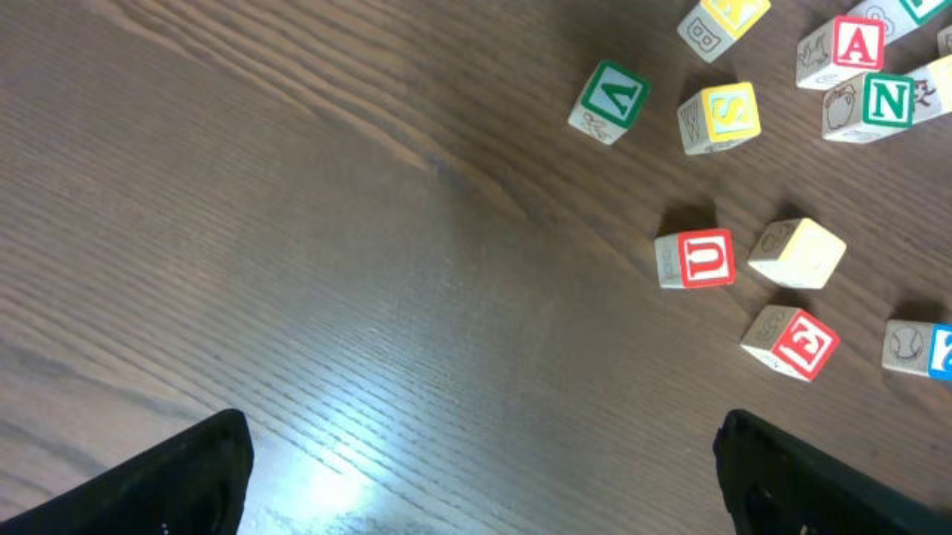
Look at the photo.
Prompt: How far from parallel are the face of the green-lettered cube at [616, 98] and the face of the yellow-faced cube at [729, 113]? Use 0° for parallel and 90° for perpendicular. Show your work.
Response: Normal (right, down, forward): x=0.02, y=-0.03, z=-1.00
Other normal: x=0.01, y=0.00, z=-1.00
Result: 1 degree

